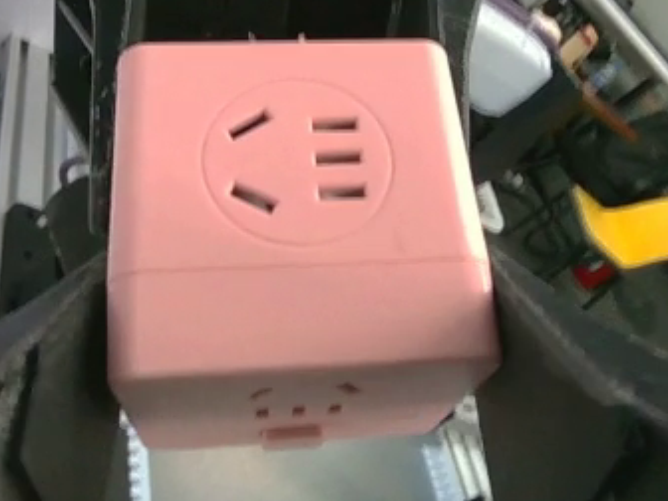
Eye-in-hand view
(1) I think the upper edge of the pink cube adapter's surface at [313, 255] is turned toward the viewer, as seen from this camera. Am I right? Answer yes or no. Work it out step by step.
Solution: Normal (right, down, forward): x=0.11, y=-0.38, z=-0.92
Result: no
